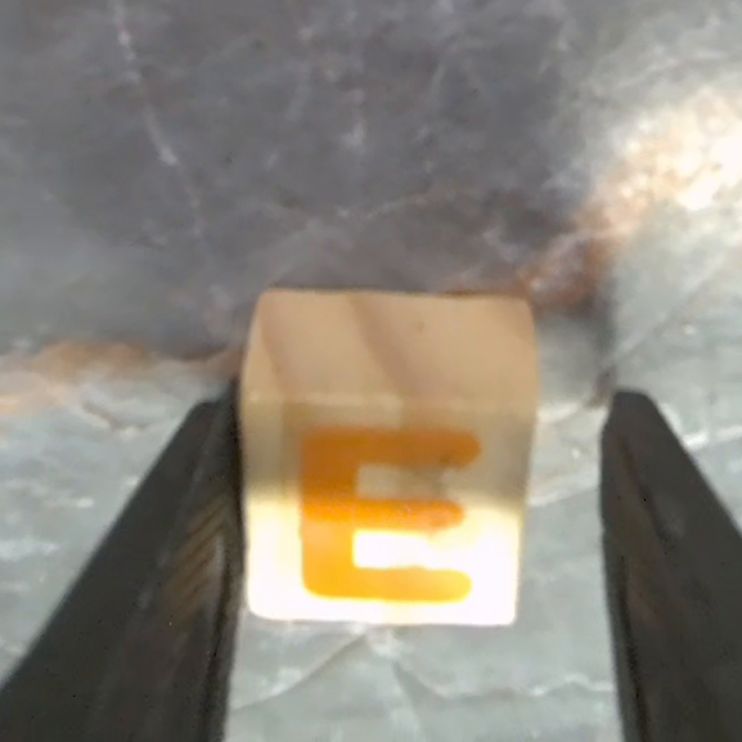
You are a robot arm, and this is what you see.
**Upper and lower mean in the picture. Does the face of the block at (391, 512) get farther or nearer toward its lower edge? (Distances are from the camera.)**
Farther.

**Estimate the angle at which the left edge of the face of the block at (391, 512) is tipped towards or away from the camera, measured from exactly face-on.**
Away by 2 deg.

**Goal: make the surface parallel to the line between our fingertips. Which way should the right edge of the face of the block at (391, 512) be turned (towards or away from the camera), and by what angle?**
Turn it away from the camera by 1 deg.

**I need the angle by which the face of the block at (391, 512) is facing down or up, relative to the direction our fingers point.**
Up by 12 deg.

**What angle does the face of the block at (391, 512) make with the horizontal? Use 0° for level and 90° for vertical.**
7 deg.

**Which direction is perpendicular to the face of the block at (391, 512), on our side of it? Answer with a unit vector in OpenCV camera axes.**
(-0.04, 0.62, -0.78)

